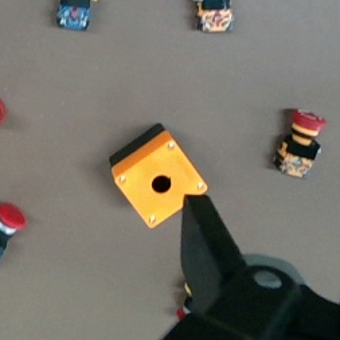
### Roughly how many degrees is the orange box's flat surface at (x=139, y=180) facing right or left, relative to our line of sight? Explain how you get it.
Normal (right, down, forward): x=0.21, y=0.36, z=-0.91
Result: right by 10°

